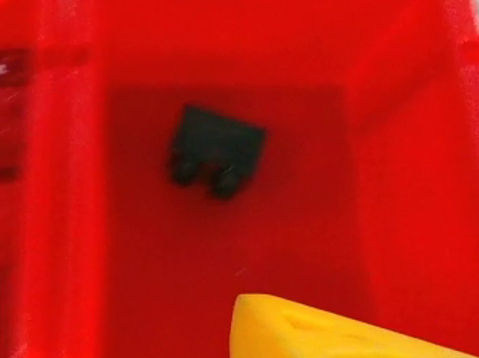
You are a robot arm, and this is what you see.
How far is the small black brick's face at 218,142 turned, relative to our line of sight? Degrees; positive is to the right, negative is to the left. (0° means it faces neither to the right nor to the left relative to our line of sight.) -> 10
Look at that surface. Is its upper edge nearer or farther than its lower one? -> Farther.
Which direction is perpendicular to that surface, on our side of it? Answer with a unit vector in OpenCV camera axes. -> [0.20, -0.17, -0.96]
